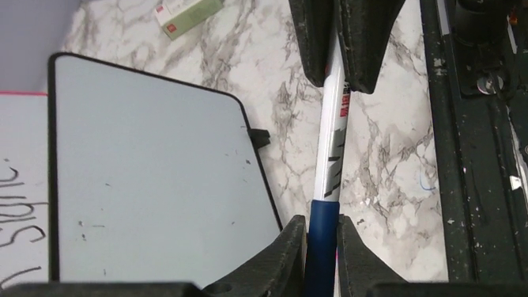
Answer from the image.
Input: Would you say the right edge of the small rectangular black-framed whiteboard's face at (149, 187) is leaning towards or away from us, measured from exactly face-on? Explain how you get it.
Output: Normal (right, down, forward): (0.50, -0.60, -0.62)
Result: away
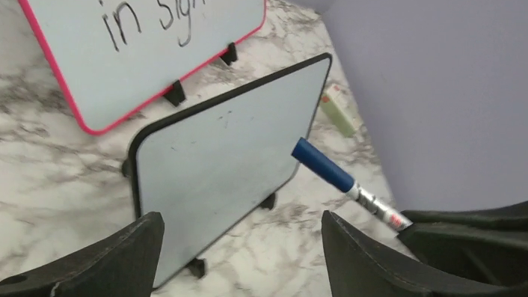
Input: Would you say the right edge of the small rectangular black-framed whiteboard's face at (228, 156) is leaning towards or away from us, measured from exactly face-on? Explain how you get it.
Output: Normal (right, down, forward): (0.78, 0.47, -0.40)
Result: away
